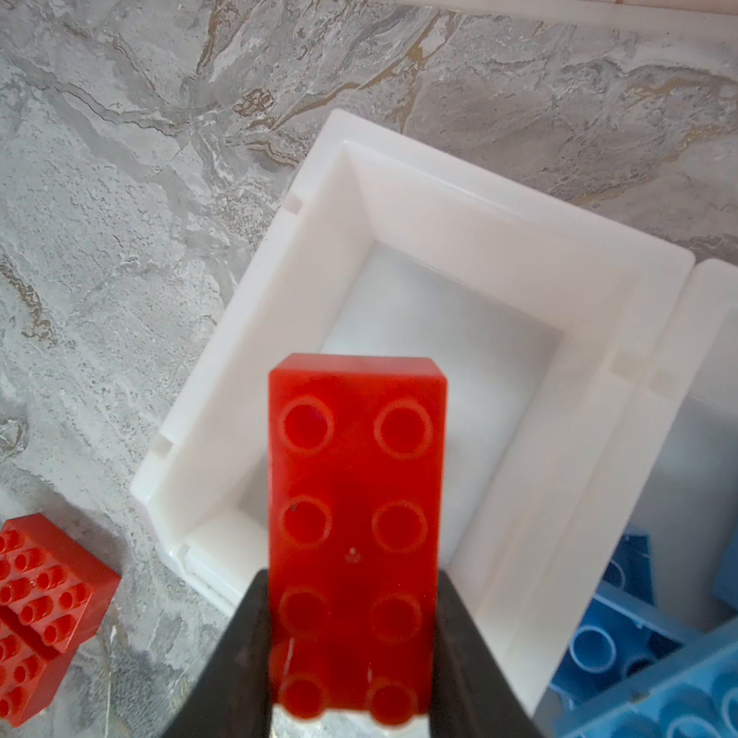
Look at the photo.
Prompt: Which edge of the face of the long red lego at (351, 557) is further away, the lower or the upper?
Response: lower

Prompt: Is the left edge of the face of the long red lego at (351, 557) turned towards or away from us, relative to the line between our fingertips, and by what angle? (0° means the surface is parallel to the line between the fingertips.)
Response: away by 3°

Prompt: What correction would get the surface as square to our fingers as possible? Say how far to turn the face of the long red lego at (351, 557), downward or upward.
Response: turn it down by 22°

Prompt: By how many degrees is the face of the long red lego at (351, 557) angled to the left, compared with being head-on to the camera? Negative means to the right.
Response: 3

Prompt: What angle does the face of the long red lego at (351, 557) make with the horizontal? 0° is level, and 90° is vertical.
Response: 17°

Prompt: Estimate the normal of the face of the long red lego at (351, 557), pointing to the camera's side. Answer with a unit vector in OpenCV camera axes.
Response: x=0.00, y=0.12, z=-0.99

